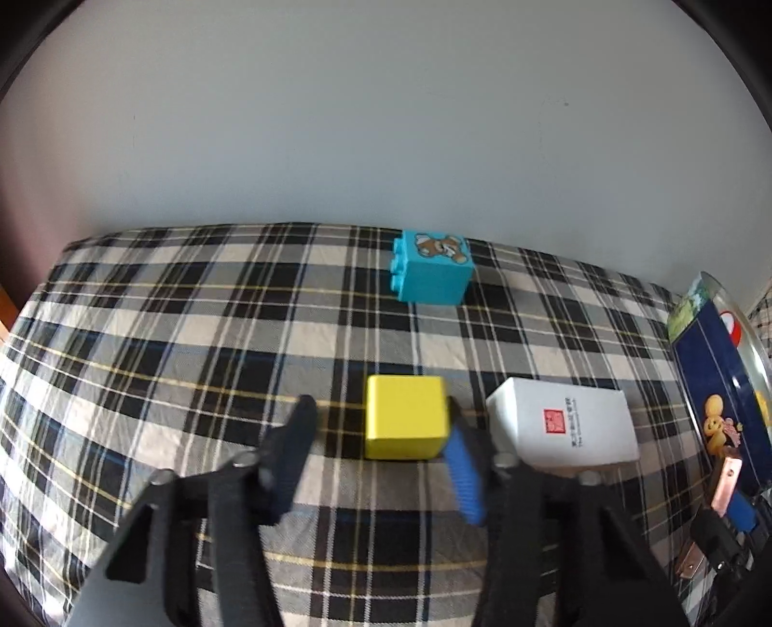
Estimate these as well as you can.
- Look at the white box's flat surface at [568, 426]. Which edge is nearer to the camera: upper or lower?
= Lower.
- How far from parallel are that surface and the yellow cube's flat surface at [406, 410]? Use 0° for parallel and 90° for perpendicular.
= 6°.
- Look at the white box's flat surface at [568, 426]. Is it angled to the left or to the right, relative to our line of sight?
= Right.
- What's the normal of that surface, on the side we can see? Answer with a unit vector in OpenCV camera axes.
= (0.11, -0.65, -0.76)
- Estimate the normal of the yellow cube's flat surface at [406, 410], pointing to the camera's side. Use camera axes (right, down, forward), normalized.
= (0.05, -0.58, -0.82)
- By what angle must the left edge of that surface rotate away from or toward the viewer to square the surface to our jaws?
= Turn it 1° away from the viewer.
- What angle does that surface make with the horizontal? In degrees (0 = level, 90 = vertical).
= 8°.
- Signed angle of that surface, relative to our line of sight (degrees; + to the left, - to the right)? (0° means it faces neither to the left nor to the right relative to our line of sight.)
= -7
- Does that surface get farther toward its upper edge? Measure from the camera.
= Yes.
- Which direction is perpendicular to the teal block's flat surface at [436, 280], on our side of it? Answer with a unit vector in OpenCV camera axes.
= (0.00, 0.71, -0.71)
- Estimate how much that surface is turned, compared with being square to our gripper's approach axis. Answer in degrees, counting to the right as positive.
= -1
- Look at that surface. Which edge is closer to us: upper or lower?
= Upper.
